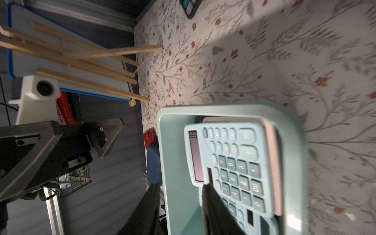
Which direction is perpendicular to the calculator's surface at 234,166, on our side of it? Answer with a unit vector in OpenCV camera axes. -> x=-0.75, y=0.16, z=-0.64
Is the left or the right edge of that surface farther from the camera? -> left
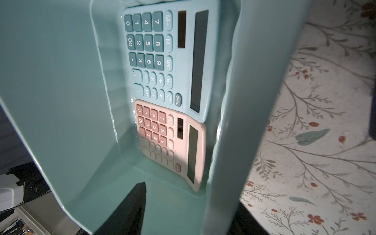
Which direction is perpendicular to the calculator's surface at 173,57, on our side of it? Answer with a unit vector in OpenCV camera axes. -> x=-0.45, y=0.38, z=-0.81
